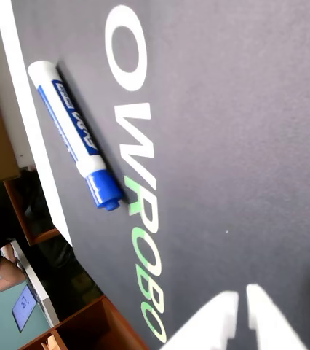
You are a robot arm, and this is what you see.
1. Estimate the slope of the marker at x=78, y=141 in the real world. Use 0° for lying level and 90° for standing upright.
1°
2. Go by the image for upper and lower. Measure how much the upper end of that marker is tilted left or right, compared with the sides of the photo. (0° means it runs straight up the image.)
28° left
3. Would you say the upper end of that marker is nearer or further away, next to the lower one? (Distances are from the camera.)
further away
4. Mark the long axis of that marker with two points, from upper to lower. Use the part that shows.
x=37, y=61 and x=114, y=208
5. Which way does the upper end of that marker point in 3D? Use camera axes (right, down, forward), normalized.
[-0.46, -0.87, 0.20]
